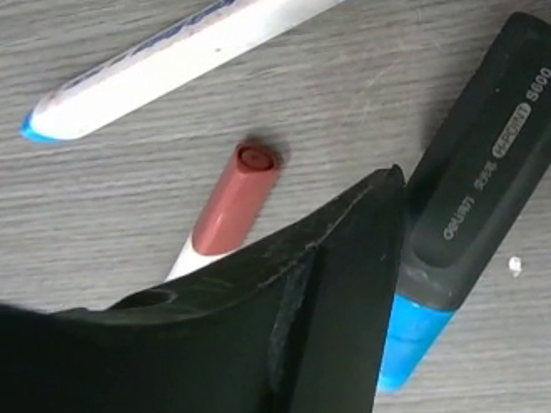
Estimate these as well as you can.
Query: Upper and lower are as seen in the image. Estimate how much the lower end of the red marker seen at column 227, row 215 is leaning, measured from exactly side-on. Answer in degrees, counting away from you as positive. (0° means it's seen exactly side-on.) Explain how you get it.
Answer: Ends: lower column 181, row 285; upper column 271, row 149
Axis, upper to lower (right, down, forward): [-0.43, 0.67, 0.60]
Result: 40
